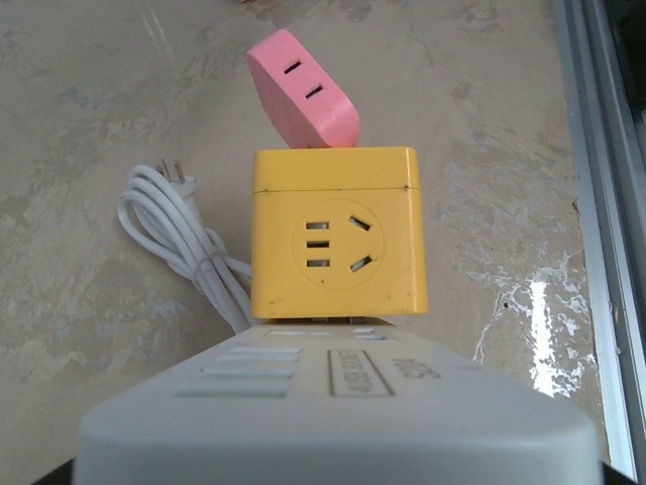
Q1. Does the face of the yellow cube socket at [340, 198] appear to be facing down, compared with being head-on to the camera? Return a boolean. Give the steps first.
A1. Normal (right, down, forward): (-0.01, -0.18, -0.98)
Result: False

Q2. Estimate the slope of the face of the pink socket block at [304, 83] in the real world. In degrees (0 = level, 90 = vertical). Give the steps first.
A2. Normal (right, down, forward): (-0.03, -0.20, -0.98)
Up: (-0.08, -0.51, -0.85)
Result: 19°

